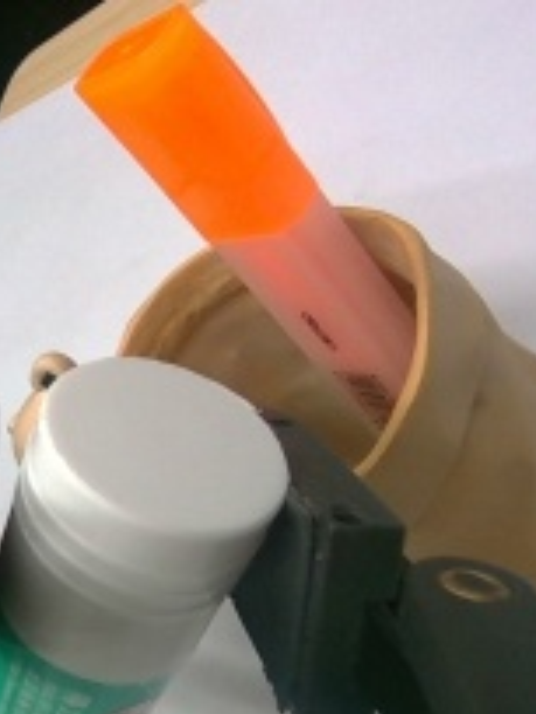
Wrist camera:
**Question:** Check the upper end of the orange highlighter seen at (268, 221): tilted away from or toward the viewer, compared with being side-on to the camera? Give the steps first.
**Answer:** Ends: upper (122, 34); lower (411, 407)
Axis, lower to upper (right, down, forward): x=-0.52, y=-0.61, z=-0.59
Result: Toward the viewer.

